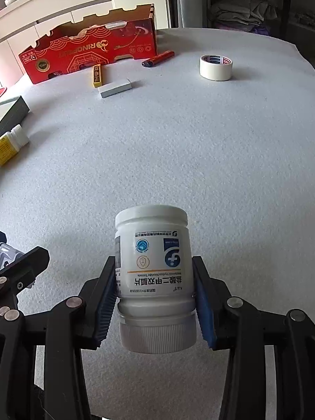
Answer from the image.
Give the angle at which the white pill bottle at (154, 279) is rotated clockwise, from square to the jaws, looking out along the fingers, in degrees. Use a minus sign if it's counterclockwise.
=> -5
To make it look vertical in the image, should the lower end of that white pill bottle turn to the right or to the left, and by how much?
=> Turn it left by 4 deg.
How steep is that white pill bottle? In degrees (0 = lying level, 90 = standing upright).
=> 11 deg.
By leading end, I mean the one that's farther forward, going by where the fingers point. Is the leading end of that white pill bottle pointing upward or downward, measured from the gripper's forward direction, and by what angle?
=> Up by 58 deg.
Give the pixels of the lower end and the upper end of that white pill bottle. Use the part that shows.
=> (160, 354) and (148, 204)
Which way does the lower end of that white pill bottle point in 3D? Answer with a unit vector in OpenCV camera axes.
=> x=0.08, y=0.96, z=-0.28
